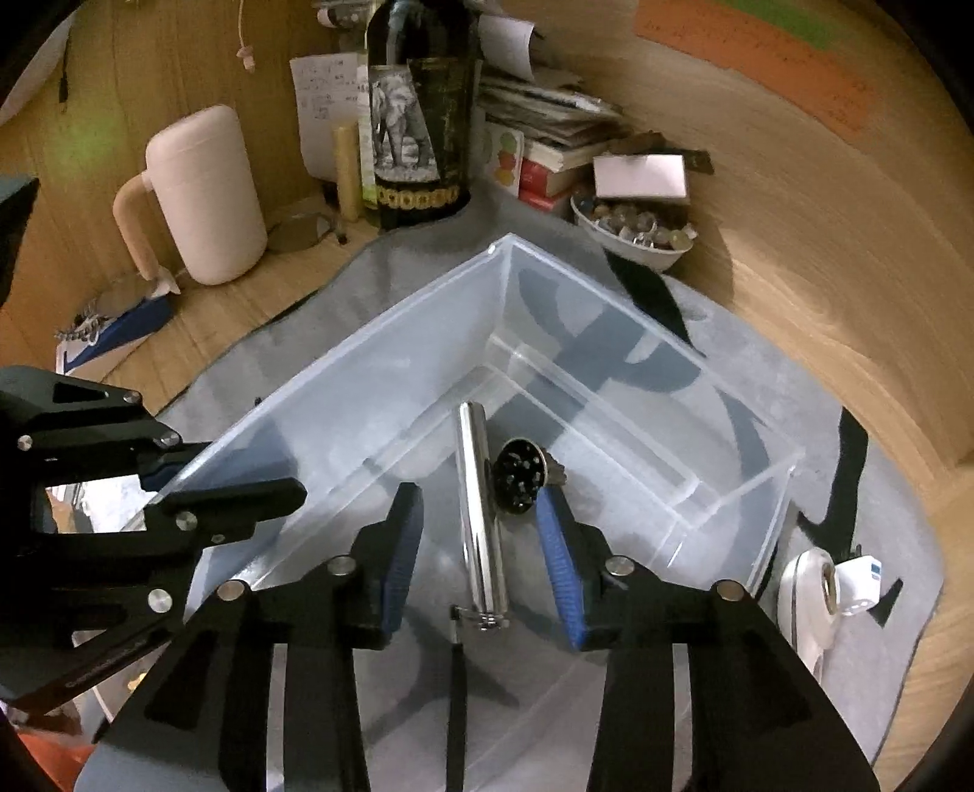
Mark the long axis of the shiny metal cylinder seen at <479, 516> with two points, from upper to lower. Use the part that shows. <468, 402> and <491, 628>
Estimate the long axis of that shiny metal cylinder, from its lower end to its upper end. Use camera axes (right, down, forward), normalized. x=-0.11, y=-0.85, z=0.51
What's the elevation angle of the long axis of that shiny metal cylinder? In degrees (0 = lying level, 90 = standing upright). 2 degrees
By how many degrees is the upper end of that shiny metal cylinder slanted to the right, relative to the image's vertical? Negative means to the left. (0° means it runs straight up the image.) -6
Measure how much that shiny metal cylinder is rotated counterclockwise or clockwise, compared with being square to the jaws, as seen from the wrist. 8 degrees CCW
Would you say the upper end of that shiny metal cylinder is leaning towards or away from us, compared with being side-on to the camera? Away
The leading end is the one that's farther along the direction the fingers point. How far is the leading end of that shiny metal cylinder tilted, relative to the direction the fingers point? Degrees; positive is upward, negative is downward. 46
